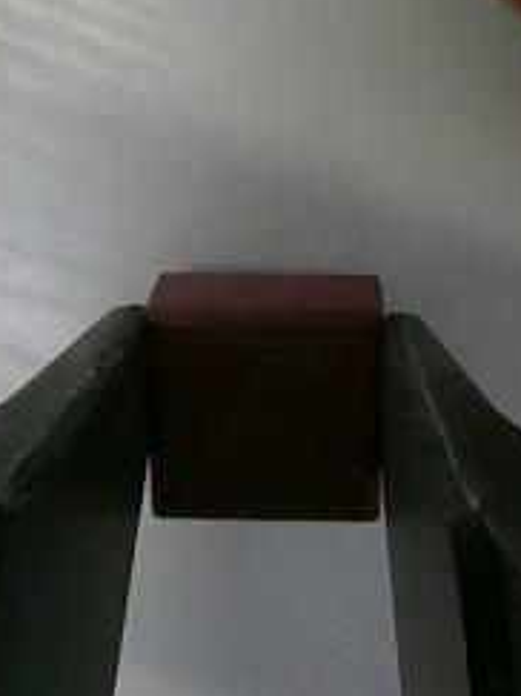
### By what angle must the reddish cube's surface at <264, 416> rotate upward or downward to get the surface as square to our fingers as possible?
Turn it down by 34°.

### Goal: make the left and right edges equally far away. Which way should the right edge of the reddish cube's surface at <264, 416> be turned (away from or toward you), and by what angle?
Turn it away from me by 3°.

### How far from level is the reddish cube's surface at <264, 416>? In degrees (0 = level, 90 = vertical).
1°.

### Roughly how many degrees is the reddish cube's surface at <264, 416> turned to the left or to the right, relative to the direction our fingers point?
0°.

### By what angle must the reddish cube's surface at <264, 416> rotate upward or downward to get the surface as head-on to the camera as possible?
Turn it up by 27°.

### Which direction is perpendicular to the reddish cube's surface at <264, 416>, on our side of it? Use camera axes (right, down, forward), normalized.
(-0.04, 0.40, -0.92)

